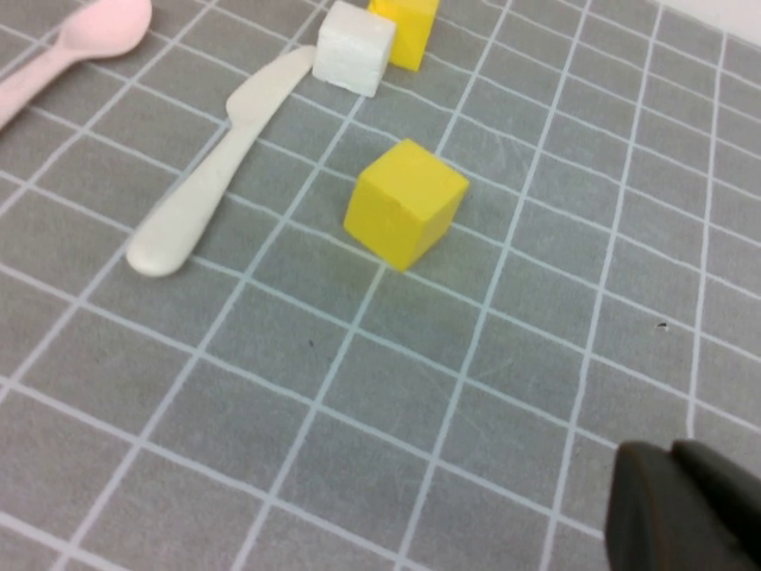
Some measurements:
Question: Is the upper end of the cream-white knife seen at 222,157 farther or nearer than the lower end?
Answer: farther

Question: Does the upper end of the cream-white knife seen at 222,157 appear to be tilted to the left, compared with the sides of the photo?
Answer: nope

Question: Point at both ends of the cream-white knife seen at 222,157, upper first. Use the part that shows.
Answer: 301,37 and 143,275

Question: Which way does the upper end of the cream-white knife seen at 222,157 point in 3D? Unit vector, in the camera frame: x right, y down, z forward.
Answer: (0.24, -0.70, 0.67)

